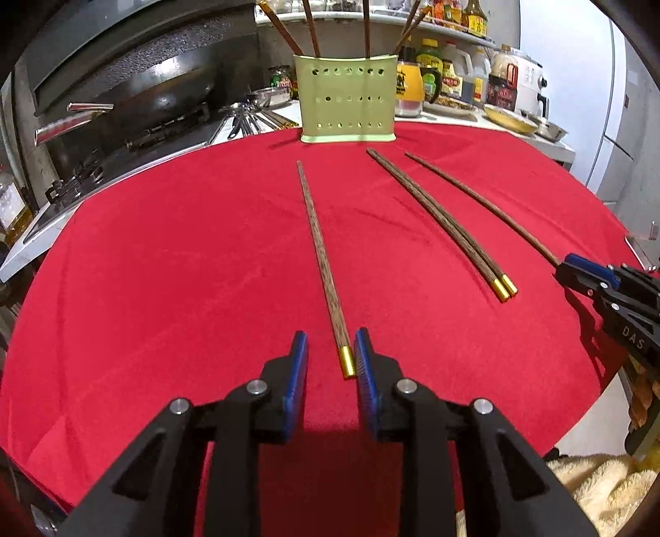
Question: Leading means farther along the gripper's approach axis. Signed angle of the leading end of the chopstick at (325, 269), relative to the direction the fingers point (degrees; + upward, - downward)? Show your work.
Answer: Ends: upper (299, 160); lower (351, 378)
Axis, lower to upper (right, down, forward): x=-0.19, y=-0.72, z=0.67
Fingers: x=-0.01, y=-0.23, z=0.97
Result: 34

